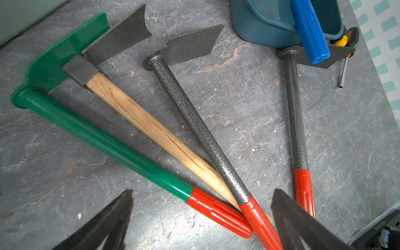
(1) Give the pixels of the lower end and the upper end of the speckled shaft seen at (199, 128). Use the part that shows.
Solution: (246, 202) and (153, 57)
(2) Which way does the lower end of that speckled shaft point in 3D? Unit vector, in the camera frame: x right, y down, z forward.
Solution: x=0.56, y=0.83, z=0.00
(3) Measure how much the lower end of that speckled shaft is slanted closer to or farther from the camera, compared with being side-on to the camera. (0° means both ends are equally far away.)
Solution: Farther by 1°
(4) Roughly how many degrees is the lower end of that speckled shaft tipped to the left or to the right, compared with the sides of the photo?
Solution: Right by 33°
